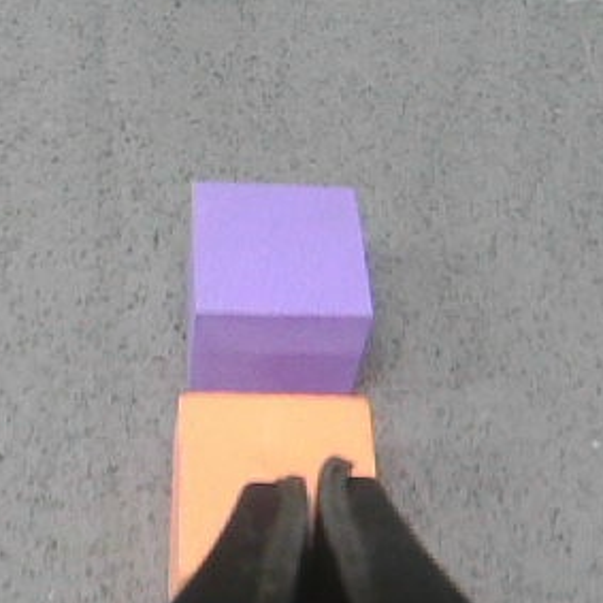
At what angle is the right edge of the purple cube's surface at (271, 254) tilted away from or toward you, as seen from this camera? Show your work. Normal (right, down, forward): (0.10, -0.61, -0.78)
Result: Away by 6 degrees
